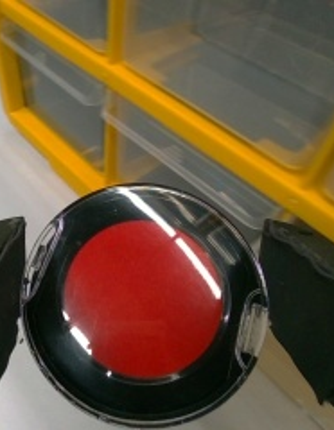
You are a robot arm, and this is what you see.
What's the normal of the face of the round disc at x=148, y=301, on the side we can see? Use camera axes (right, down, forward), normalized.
(0.08, -0.34, -0.94)
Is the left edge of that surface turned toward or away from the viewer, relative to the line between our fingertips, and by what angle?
away by 4 deg
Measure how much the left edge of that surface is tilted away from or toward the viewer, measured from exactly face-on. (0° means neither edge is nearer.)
toward by 2 deg
